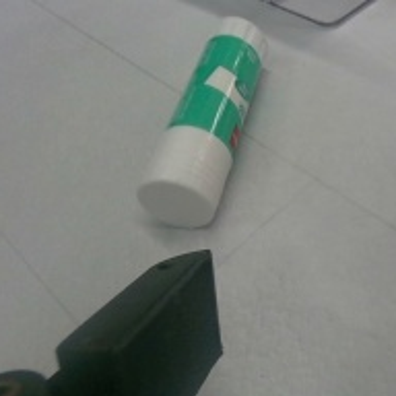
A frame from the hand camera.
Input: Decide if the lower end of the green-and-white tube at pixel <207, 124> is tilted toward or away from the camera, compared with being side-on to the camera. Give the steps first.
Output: Ends: lower <172, 224>; upper <245, 19>
Axis, upper to lower (right, down, forward): [-0.26, 0.79, -0.56]
Result: Toward.
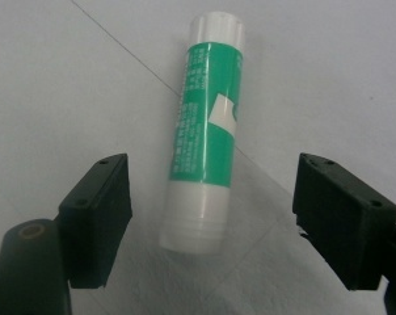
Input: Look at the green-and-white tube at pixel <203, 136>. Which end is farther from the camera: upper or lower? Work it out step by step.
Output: Ends: upper <218, 12>; lower <189, 252>
Axis, lower to upper (right, down, forward): [0.12, -0.98, 0.15]
Result: Upper.
